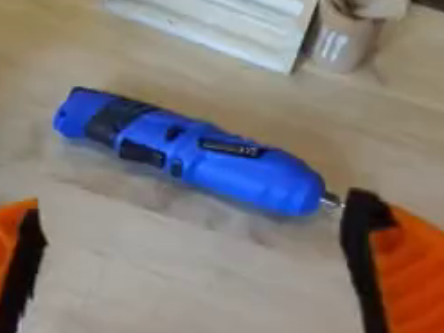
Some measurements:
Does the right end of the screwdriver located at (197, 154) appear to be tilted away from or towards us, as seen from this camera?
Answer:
towards us
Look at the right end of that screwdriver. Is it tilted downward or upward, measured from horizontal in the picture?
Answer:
downward
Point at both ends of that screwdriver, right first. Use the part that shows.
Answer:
(335, 210) and (59, 98)
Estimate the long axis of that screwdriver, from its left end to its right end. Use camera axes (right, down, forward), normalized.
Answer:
(0.92, 0.38, -0.12)
